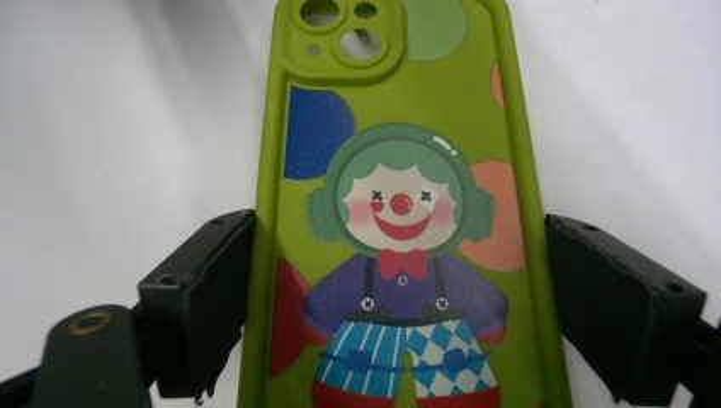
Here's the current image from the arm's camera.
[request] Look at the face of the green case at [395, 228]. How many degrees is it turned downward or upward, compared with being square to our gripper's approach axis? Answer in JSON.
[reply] {"direction": "up", "degrees": 35}
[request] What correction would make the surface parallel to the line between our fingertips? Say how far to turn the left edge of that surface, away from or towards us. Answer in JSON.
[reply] {"turn": "towards", "degrees": 1}
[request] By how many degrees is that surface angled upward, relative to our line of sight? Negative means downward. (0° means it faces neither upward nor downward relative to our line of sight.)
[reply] 14
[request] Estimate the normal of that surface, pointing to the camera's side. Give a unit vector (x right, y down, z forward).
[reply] x=0.00, y=-0.31, z=-0.95
